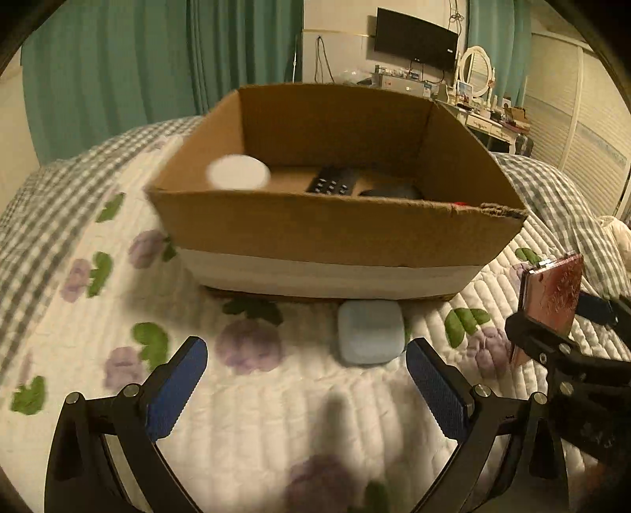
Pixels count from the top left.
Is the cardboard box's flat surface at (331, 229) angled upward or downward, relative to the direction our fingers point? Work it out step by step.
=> Normal (right, down, forward): x=-0.02, y=0.80, z=-0.61
Fingers: x=-0.05, y=-0.21, z=0.98
Result: Down
